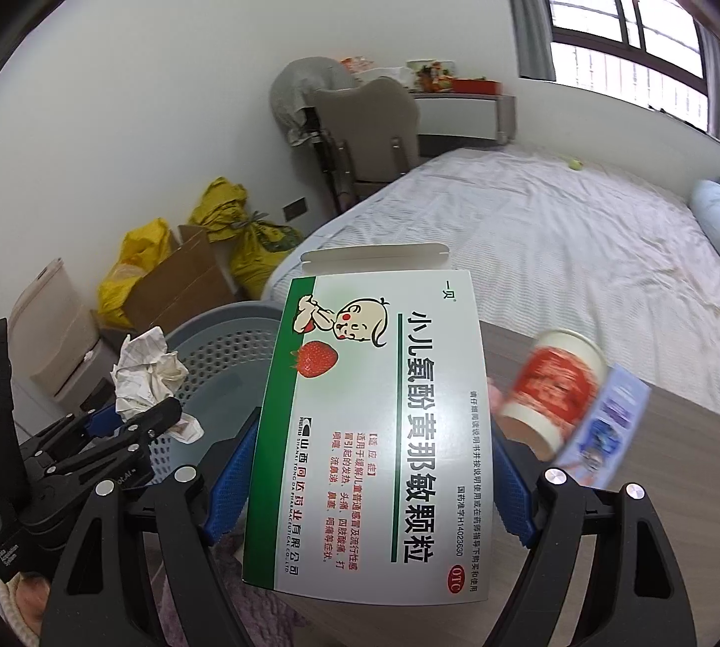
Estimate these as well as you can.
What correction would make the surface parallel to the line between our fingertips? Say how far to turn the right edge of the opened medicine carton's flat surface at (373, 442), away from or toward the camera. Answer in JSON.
{"turn": "away", "degrees": 7}

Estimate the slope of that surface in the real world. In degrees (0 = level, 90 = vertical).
11°

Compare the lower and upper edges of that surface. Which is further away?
Upper

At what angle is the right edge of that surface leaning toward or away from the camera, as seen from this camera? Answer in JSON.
{"direction": "toward", "degrees": 6}

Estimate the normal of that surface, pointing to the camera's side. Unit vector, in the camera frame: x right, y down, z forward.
x=-0.14, y=-0.56, z=-0.81

